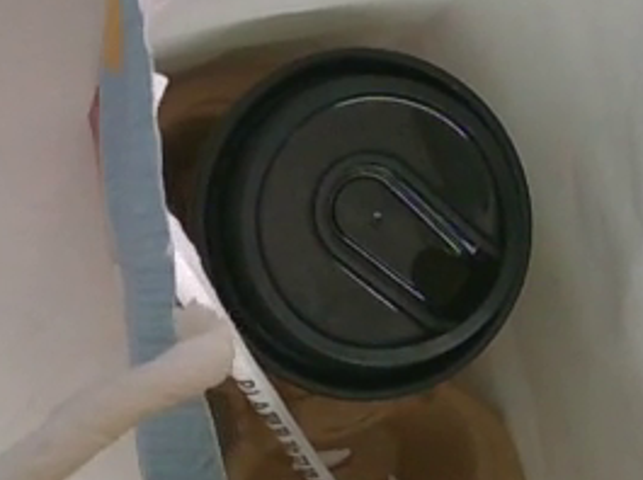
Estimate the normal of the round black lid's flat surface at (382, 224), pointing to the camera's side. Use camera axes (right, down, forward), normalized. [0.27, -0.03, -0.96]
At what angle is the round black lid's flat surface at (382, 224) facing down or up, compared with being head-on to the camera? up by 3 degrees
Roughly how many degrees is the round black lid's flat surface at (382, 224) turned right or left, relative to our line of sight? right by 19 degrees
